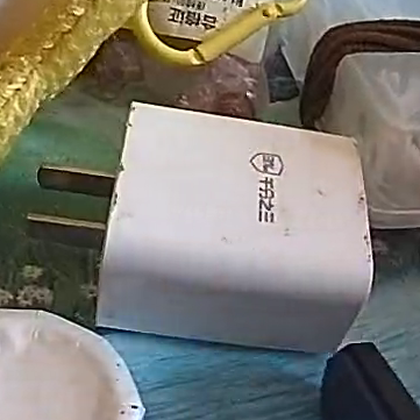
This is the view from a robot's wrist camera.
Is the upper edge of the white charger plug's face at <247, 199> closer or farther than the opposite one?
farther

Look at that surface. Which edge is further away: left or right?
right

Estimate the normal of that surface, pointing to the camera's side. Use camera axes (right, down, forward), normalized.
x=0.16, y=-0.63, z=-0.76

